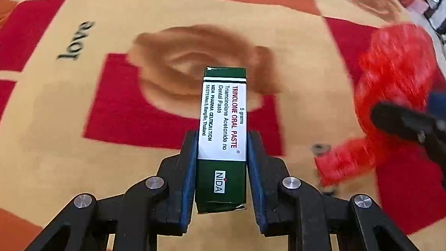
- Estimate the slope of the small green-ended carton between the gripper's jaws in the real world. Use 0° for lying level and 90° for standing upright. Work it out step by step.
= Ends: upper column 223, row 67; lower column 221, row 214
Axis, lower to upper (right, down, forward): [0.01, -0.95, 0.30]
Up: [0.11, -0.39, -0.91]
Result: 6°.
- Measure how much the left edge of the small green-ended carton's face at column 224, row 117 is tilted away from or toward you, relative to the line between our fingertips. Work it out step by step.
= Normal (right, down, forward): [-0.01, -0.35, -0.94]
Line between the fingertips: [1.00, 0.00, 0.02]
Result: 2° away from me.
